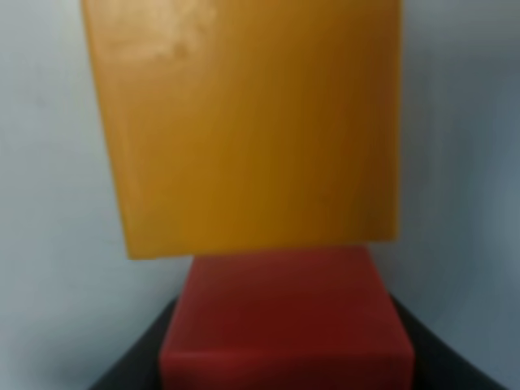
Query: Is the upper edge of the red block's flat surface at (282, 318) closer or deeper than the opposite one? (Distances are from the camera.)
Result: deeper
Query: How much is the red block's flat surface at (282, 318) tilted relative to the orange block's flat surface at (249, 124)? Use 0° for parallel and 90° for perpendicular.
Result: 78°
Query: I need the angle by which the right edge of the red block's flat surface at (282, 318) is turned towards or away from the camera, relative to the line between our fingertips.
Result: towards by 1°
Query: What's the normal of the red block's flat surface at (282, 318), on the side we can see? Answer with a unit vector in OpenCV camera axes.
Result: x=-0.02, y=-0.86, z=-0.50
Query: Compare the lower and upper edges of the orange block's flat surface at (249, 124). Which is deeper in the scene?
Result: lower
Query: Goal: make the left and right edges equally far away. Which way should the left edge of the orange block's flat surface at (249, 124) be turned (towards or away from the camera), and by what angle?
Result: turn it away from the camera by 1°
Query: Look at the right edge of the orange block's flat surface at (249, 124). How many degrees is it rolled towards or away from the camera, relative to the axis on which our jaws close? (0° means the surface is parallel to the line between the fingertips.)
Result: away by 2°
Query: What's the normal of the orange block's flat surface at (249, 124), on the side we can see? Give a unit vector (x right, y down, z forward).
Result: x=0.03, y=0.31, z=-0.95
